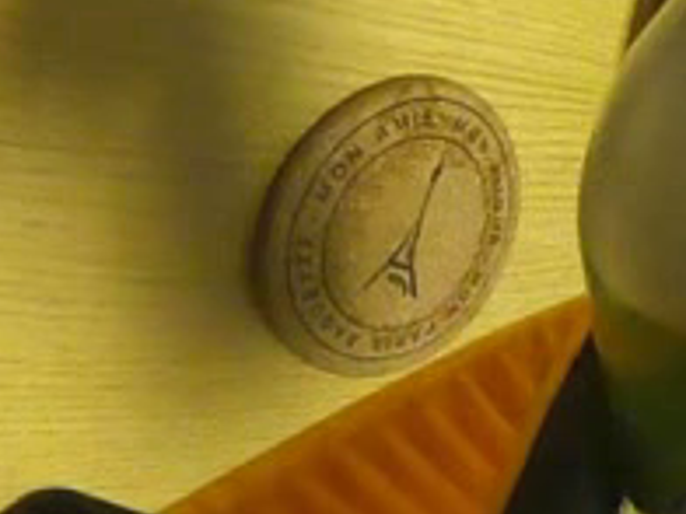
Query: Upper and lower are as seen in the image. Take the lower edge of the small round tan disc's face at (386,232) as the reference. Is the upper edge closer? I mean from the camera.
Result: Yes
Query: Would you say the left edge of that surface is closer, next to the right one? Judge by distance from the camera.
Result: Yes
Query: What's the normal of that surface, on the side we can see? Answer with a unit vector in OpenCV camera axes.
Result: [0.62, 0.36, -0.70]
